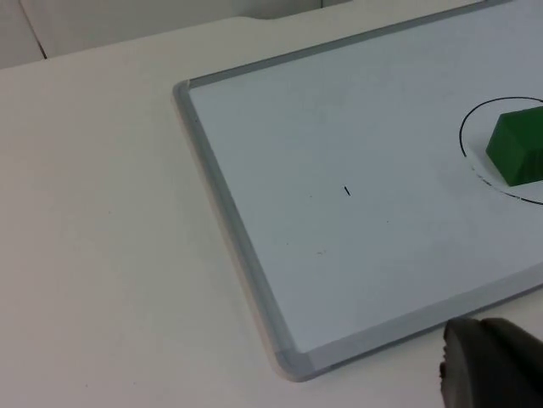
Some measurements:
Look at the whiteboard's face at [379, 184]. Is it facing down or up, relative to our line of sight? up
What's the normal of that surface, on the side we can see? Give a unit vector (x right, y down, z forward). (-0.06, -0.65, -0.76)
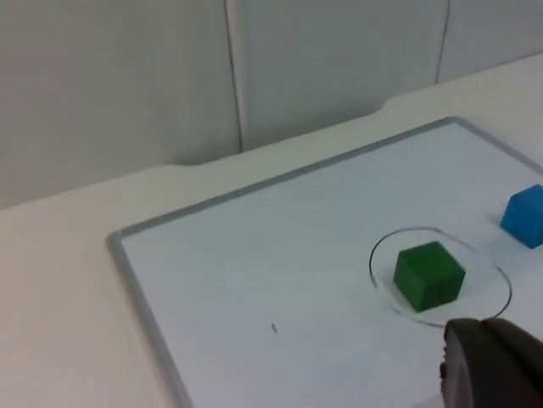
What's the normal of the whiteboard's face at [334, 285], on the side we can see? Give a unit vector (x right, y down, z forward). (-0.03, -0.78, -0.62)
